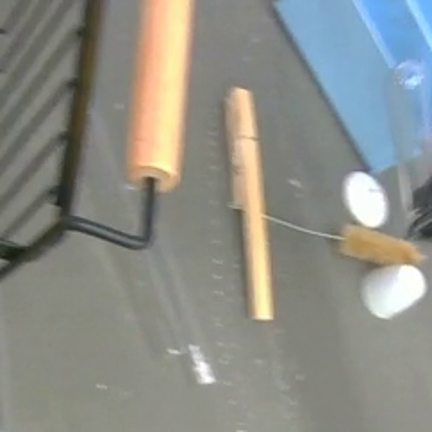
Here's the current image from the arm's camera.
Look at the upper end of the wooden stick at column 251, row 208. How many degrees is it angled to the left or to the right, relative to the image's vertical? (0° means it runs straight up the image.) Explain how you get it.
Ends: upper column 238, row 87; lower column 263, row 319
Result: 6° left.
